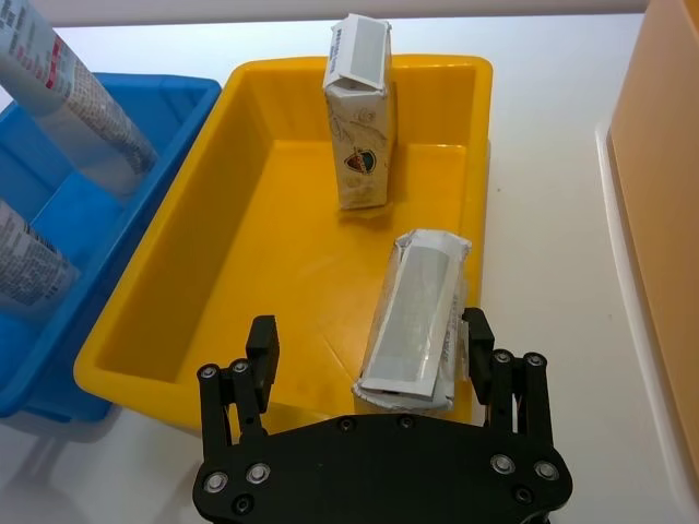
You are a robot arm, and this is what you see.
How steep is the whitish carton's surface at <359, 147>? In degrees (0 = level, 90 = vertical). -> 88°
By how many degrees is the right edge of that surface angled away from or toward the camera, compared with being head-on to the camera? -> 0°
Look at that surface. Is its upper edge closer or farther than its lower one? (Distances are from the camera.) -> Closer
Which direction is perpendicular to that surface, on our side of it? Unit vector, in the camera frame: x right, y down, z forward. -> [-0.02, 0.84, -0.54]
